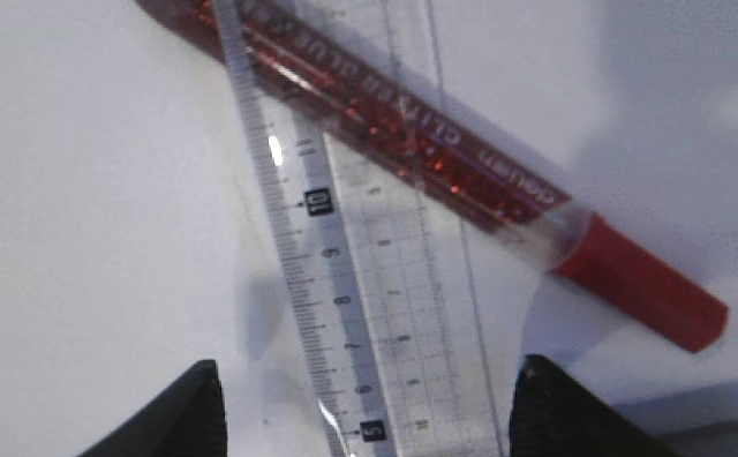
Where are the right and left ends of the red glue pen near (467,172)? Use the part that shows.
(718,337) and (233,16)

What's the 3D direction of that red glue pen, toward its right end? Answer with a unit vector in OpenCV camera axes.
(0.84, 0.53, 0.08)

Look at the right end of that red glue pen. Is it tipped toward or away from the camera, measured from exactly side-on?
away

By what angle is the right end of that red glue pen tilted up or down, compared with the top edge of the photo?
33 degrees down

